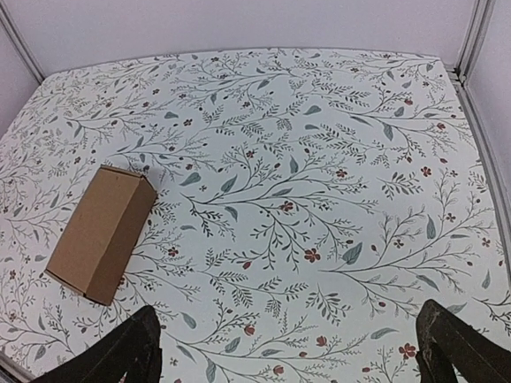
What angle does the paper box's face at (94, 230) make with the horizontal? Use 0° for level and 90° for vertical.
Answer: 1°
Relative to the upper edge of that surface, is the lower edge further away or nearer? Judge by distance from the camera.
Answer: nearer
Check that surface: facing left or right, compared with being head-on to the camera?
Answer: left
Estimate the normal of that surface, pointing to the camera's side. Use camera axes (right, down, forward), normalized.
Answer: (-0.17, -0.52, -0.84)
